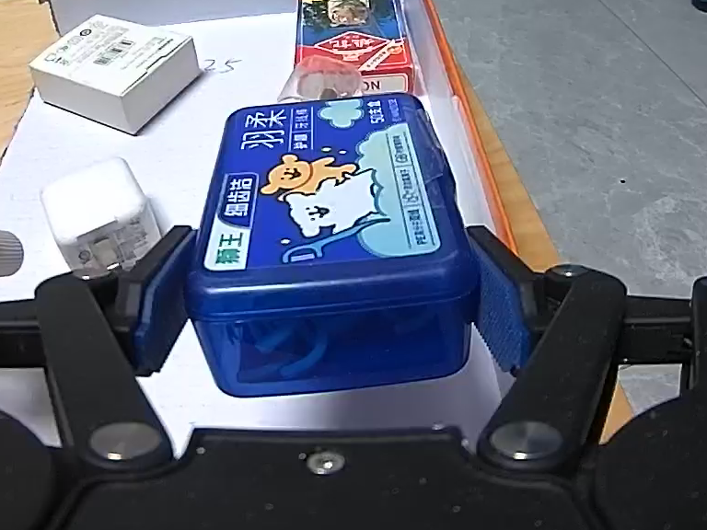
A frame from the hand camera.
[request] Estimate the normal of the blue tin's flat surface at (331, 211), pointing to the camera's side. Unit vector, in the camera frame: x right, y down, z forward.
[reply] x=-0.08, y=-0.77, z=-0.63
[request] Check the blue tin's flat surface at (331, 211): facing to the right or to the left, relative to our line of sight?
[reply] left
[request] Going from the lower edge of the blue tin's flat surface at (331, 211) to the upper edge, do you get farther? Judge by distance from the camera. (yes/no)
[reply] yes
